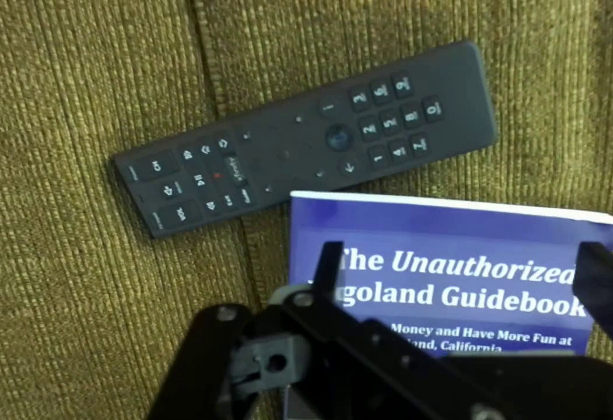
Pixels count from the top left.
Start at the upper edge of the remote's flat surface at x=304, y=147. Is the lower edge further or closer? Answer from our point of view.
further
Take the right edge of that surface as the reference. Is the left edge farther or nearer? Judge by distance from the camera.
farther
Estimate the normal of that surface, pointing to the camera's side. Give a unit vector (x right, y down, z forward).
x=-0.22, y=0.33, z=-0.92
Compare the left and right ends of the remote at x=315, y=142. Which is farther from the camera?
the left end
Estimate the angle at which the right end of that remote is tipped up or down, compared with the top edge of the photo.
up by 17 deg
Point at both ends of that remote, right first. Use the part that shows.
x=488, y=89 and x=128, y=199
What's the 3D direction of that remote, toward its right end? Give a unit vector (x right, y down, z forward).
x=0.91, y=-0.26, z=-0.32
